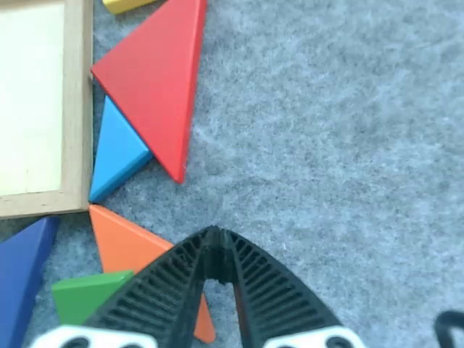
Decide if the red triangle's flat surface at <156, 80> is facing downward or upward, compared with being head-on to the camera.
Upward.
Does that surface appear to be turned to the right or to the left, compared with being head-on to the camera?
To the left.
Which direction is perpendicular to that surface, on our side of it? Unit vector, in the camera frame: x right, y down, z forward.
(-0.18, -0.15, -0.97)
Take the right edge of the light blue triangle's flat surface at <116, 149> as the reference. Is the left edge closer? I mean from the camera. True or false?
False.
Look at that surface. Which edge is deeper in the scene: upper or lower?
The upper edge.
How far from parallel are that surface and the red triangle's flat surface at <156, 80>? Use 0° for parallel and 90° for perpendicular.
3°.
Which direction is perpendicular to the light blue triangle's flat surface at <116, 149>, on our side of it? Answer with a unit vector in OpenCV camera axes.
(-0.24, -0.14, -0.96)
